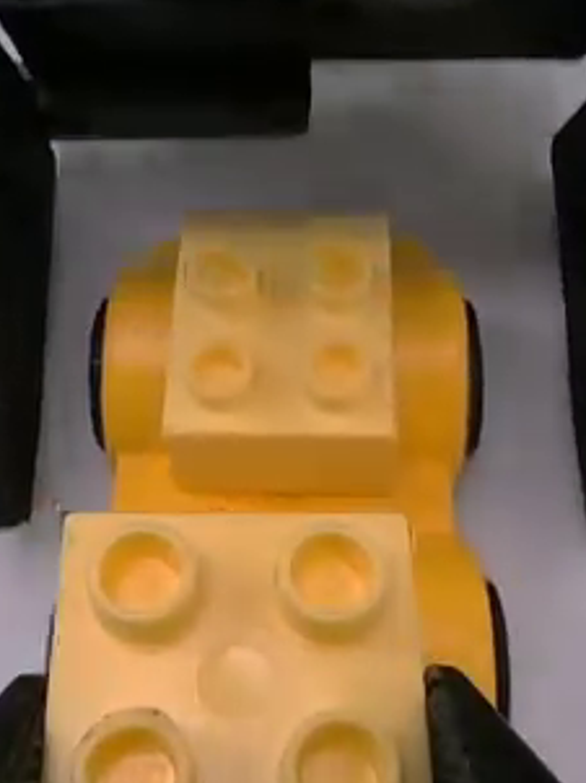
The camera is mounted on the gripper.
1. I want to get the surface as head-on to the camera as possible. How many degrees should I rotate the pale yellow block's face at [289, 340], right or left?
turn it 1 deg left
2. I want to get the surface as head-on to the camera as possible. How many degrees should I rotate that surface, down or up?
turn it 33 deg down
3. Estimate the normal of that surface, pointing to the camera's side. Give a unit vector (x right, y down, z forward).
(0.02, -0.50, -0.86)
